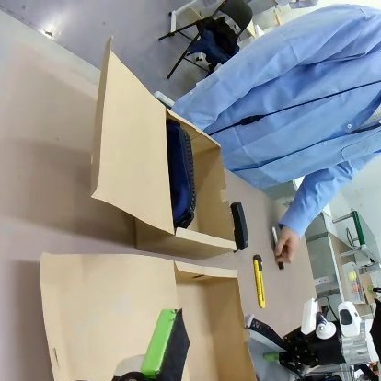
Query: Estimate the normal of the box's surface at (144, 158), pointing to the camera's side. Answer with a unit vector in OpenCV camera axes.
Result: [0.91, -0.27, -0.30]
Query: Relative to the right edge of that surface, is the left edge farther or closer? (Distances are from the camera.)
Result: Closer
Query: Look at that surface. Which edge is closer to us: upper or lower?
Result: The lower edge
